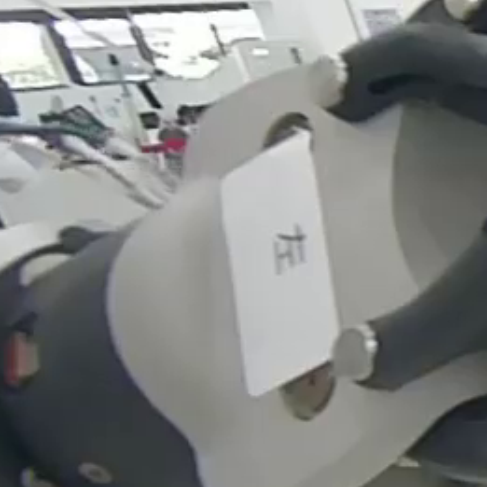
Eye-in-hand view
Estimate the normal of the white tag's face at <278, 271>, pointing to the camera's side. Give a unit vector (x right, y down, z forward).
[-0.86, -0.19, -0.47]

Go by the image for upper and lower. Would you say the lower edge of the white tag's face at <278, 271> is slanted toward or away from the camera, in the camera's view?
Toward the camera

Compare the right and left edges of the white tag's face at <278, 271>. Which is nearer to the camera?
The right edge

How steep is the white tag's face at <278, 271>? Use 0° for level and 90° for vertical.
62 degrees

